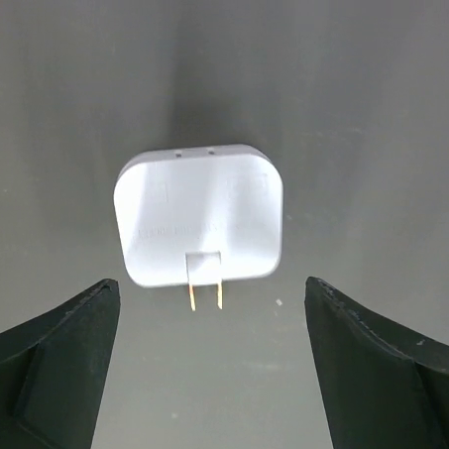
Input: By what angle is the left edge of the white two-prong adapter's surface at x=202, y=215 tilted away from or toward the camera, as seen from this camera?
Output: Toward by 7 degrees
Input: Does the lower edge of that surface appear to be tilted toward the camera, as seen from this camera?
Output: No
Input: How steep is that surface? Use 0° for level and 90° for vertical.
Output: 4 degrees
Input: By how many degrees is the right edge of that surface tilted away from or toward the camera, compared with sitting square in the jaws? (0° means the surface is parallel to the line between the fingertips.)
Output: Away by 8 degrees
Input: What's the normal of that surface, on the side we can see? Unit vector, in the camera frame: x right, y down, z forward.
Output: x=0.16, y=0.34, z=-0.93
